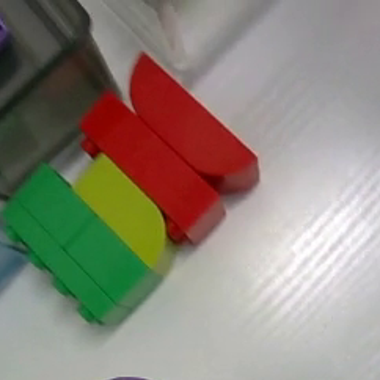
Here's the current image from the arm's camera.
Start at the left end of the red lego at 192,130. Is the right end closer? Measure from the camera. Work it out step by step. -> Ends: right 251,188; left 130,70
Axis, left to right (right, down, forward): x=0.70, y=0.67, z=-0.24
Result: yes
